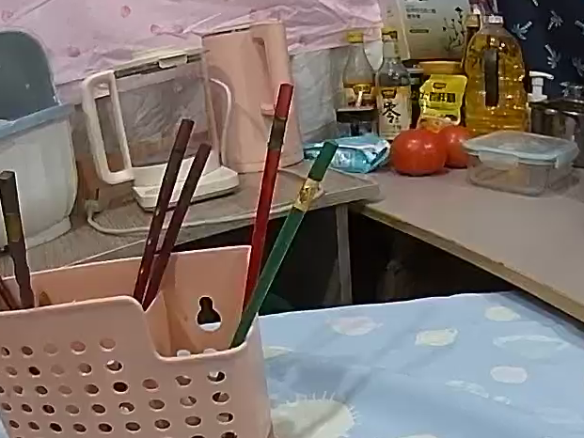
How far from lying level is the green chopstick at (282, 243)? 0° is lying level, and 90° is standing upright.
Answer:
60°
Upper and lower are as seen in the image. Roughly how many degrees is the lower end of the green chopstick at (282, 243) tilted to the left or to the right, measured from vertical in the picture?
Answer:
26° to the left
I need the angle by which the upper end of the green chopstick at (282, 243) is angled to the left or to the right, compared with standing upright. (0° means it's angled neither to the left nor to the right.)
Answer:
30° to the right
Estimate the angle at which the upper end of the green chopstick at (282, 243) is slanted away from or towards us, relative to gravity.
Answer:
0°
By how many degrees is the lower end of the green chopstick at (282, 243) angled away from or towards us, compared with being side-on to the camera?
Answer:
17° away from us
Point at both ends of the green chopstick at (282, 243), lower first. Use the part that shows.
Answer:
(234, 349) and (334, 140)
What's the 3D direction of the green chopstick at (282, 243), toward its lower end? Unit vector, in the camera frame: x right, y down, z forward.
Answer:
[-0.41, 0.88, 0.23]
